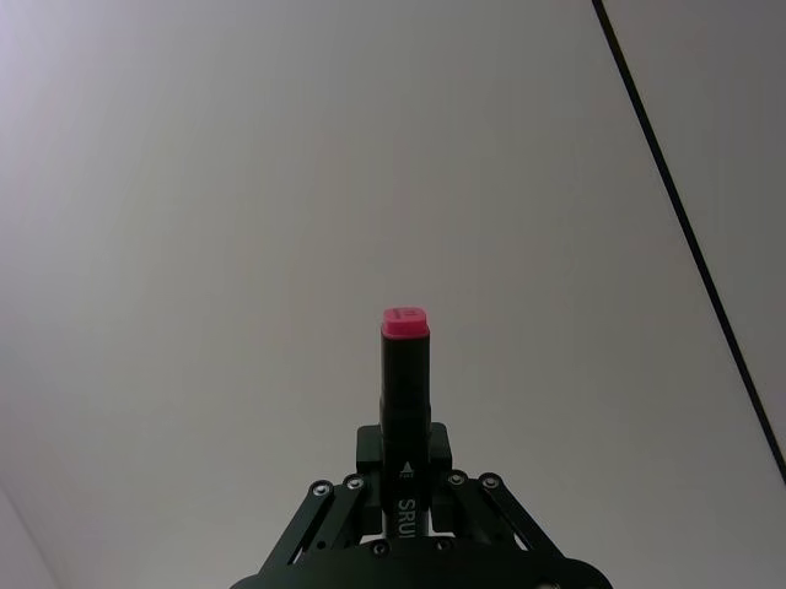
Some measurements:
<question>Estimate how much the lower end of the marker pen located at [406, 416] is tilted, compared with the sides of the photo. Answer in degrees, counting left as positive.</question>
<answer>0</answer>
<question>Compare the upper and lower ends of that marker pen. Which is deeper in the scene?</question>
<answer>lower</answer>
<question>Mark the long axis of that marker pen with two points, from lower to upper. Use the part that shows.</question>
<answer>[406, 537] and [405, 307]</answer>
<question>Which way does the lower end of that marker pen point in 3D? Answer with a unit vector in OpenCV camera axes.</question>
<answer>[0.01, 0.97, 0.23]</answer>
